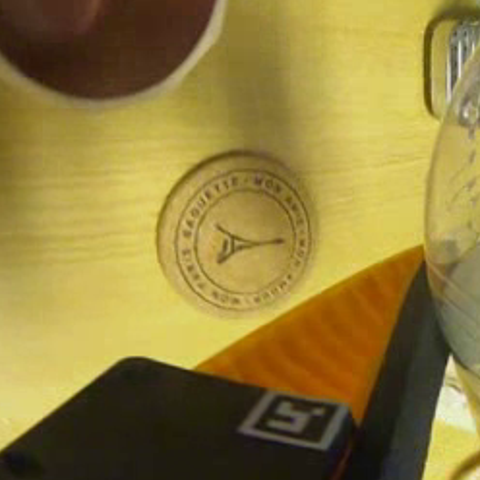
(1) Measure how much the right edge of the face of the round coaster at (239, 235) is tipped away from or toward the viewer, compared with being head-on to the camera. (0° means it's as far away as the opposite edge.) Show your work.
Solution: Normal (right, down, forward): [0.54, 0.18, -0.82]
Result: 33 degrees away from the viewer
